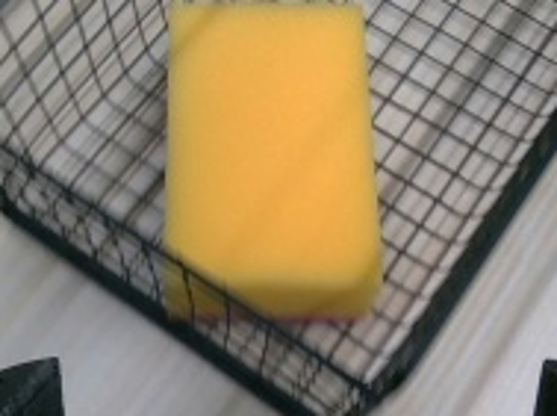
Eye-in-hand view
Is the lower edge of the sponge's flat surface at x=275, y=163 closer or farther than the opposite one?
closer
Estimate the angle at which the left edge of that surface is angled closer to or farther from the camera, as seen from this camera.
4 degrees closer
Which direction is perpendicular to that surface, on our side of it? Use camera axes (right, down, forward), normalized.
(0.06, -0.47, -0.88)
